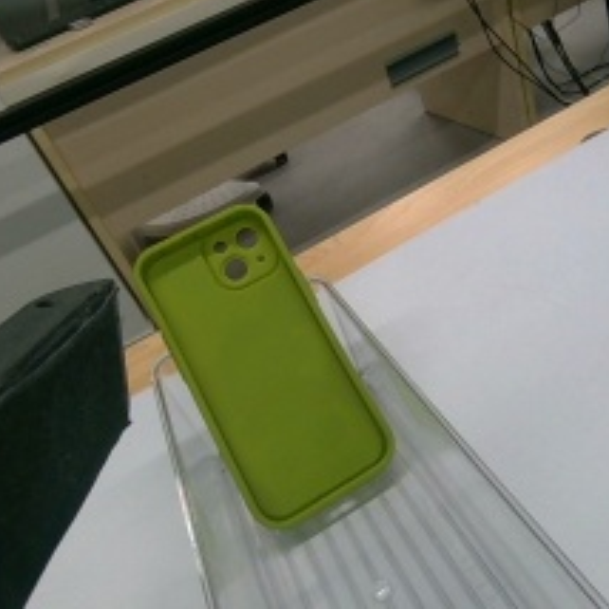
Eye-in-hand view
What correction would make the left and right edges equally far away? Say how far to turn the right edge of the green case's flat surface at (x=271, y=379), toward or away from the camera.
turn it away from the camera by 5°
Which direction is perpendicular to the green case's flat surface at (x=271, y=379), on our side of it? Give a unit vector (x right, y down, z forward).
x=-0.03, y=-0.23, z=-0.97
